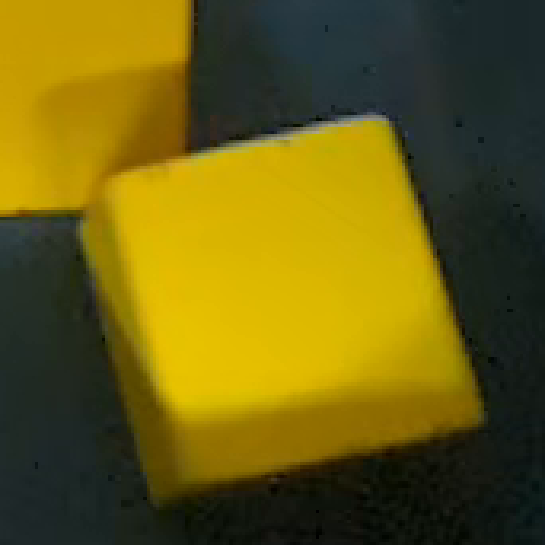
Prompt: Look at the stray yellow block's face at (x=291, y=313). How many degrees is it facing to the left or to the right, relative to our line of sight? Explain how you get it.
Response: Normal (right, down, forward): (0.18, -0.17, -0.97)
Result: Right by 11 degrees.

